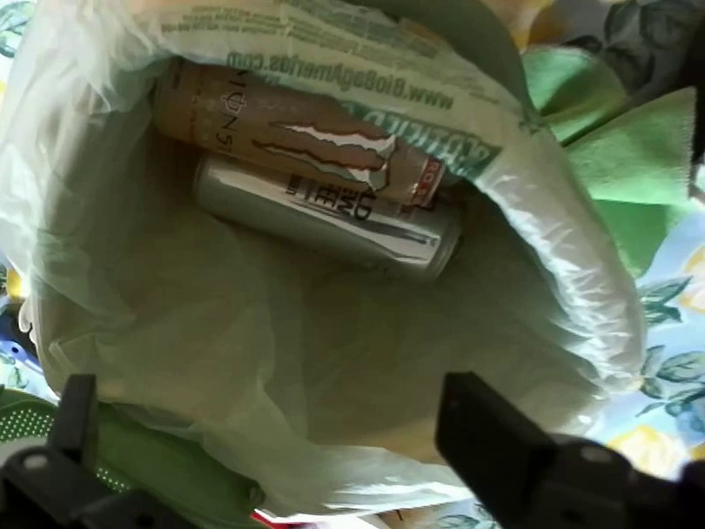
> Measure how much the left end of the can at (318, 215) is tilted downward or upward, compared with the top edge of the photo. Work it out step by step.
Ends: left (194, 177); right (452, 256)
Result: upward by 17°
